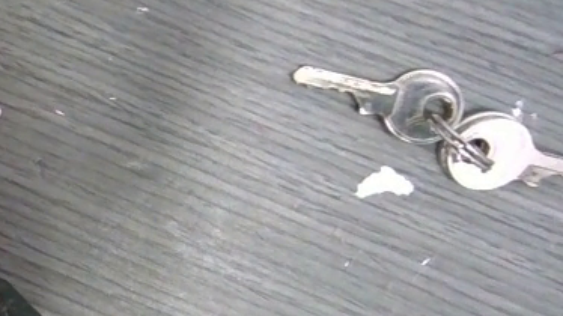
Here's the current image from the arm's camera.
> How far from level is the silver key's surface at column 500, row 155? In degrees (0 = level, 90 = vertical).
5 degrees.
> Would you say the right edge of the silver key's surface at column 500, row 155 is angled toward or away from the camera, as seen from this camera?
Away from the camera.
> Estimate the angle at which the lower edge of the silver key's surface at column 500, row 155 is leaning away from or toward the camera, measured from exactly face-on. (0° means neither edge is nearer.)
13 degrees away from the camera.
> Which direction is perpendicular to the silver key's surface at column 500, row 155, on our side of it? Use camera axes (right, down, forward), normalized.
x=0.41, y=0.18, z=-0.90
